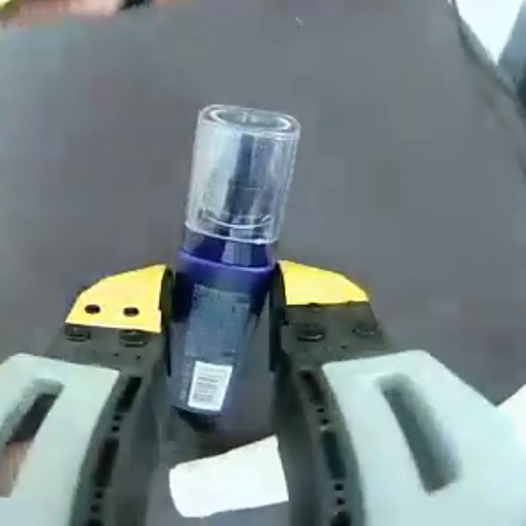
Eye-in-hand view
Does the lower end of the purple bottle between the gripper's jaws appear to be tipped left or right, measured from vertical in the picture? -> Left
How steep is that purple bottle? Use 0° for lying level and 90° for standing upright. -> 37°
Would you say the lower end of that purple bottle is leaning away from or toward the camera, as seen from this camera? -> Away
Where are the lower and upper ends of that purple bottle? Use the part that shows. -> (x=189, y=418) and (x=262, y=110)
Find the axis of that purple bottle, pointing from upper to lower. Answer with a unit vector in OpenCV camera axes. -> [-0.21, 0.88, 0.43]
